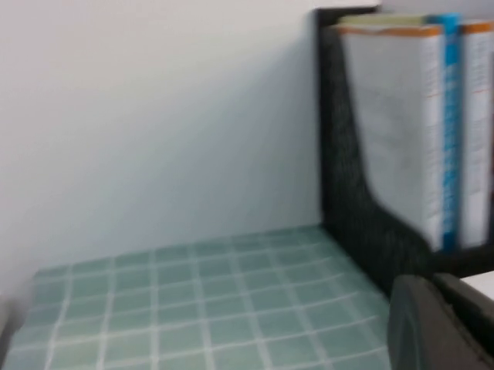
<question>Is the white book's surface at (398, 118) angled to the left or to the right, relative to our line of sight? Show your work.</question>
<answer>Normal (right, down, forward): x=-0.96, y=0.22, z=-0.18
Result: Left</answer>
